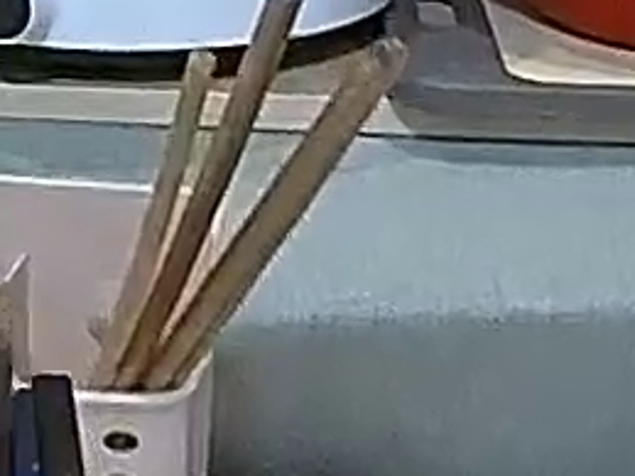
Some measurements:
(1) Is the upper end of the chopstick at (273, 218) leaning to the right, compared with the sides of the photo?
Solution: Yes
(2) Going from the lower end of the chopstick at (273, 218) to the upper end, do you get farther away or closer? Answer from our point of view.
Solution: Closer
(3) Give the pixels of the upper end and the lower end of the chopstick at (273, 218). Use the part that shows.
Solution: (396, 38) and (146, 396)
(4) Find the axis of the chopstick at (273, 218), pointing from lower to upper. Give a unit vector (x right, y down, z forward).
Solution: [0.46, -0.63, -0.63]
